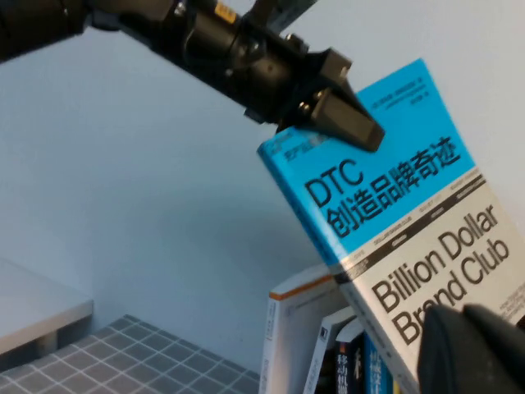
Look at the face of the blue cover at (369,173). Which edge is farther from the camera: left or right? The right edge.
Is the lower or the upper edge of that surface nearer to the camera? The lower edge.
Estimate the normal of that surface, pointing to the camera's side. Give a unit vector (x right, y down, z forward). x=0.45, y=-0.22, z=-0.87
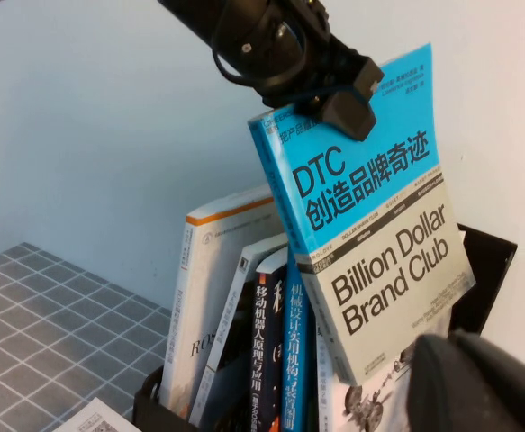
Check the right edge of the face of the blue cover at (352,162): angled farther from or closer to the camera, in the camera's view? Farther from the camera.
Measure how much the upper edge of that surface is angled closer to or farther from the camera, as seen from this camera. Closer to the camera by 4°.
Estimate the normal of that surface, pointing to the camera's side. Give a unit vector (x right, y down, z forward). x=0.64, y=0.12, z=-0.76
